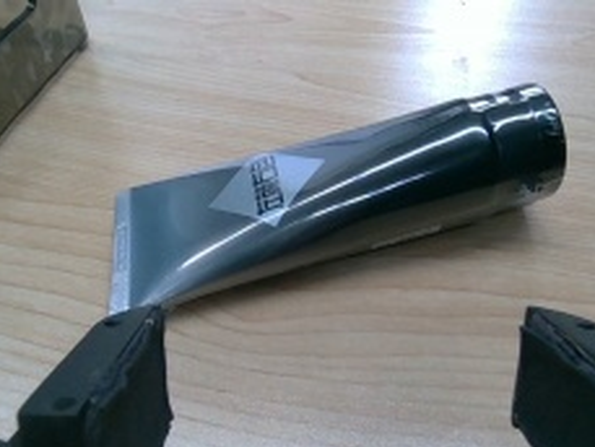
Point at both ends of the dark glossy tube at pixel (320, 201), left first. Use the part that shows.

(97, 266) and (562, 132)

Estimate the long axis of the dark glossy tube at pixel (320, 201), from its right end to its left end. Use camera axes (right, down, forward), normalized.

x=-0.96, y=0.27, z=0.03

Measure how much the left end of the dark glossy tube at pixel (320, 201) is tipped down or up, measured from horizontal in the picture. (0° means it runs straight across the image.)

down by 16 deg

